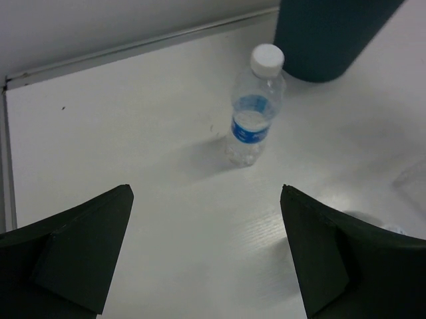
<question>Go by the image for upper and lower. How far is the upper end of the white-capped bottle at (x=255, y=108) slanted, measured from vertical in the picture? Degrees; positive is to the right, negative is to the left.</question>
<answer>14</answer>
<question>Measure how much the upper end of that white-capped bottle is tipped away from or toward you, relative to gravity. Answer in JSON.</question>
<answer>{"direction": "away", "degrees": 5}</answer>
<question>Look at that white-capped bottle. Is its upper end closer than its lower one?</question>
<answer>yes</answer>
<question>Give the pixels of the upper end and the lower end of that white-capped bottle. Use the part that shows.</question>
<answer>(x=271, y=44) and (x=240, y=165)</answer>
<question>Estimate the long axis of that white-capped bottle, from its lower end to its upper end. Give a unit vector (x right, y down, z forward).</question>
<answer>x=0.02, y=-0.47, z=-0.88</answer>
